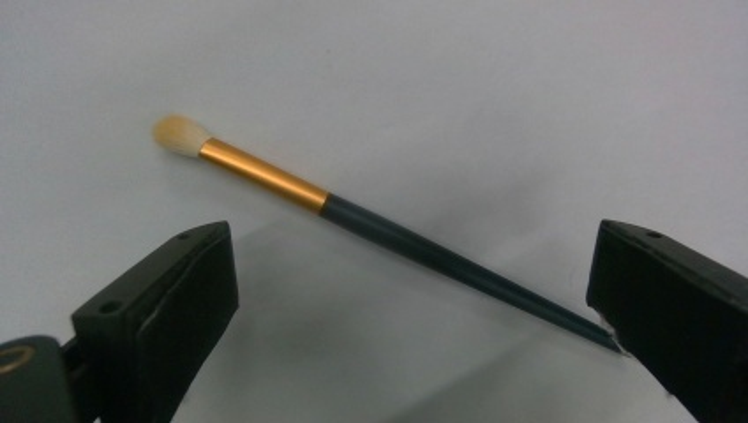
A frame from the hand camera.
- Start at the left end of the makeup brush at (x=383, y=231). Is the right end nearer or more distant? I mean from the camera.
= more distant
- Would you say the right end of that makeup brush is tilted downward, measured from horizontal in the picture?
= yes
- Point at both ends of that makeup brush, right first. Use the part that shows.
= (x=622, y=345) and (x=155, y=122)
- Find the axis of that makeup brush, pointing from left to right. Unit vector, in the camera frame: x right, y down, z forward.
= [0.89, 0.43, 0.15]
